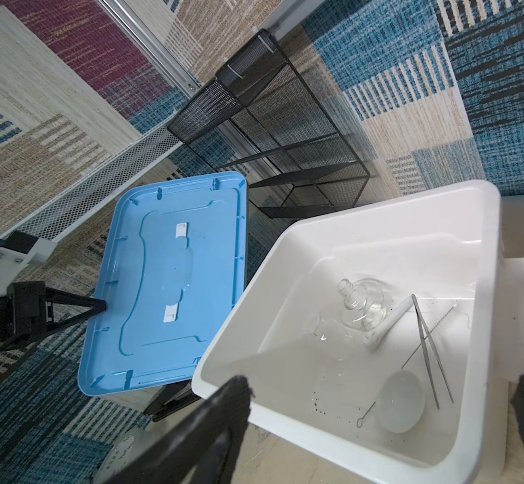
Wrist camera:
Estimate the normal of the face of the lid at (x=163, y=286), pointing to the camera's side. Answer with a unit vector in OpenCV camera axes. [-0.40, -0.39, -0.83]
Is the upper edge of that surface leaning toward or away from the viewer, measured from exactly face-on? away
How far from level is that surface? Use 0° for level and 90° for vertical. 36°
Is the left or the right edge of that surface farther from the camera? the left edge
